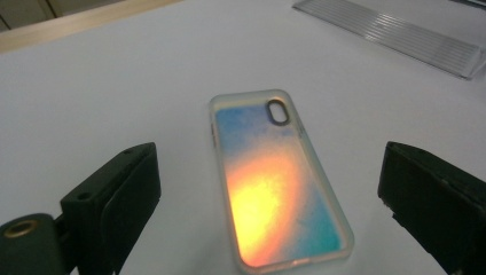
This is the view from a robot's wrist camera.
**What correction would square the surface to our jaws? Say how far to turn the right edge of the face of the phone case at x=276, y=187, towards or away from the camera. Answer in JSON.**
{"turn": "towards", "degrees": 4}

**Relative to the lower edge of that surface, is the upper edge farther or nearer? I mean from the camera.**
farther

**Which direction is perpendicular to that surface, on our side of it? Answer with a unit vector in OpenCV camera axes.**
x=0.06, y=-0.63, z=-0.77

